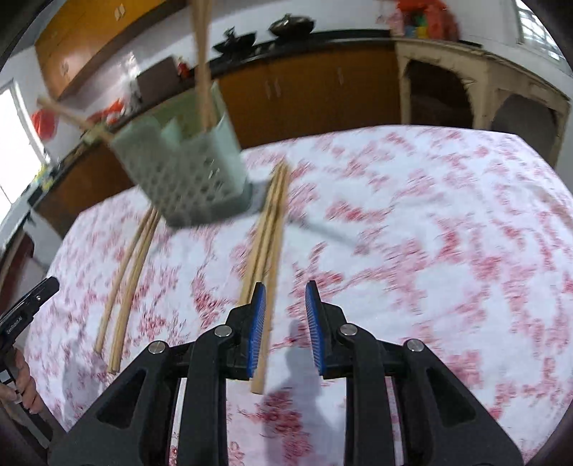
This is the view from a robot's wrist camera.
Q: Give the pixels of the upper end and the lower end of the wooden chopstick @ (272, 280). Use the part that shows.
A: (287, 165) and (259, 394)
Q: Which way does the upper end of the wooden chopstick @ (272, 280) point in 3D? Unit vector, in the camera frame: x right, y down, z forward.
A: (0.08, -0.76, 0.64)
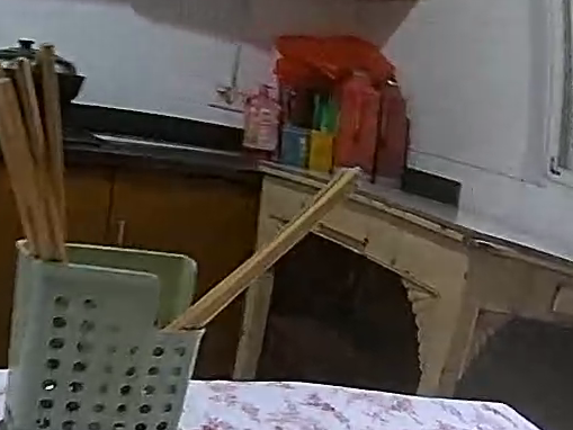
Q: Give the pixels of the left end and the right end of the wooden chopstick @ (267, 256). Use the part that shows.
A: (171, 339) and (358, 171)
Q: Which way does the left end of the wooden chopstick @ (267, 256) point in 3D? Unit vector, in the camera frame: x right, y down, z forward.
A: (-0.75, 0.66, 0.10)
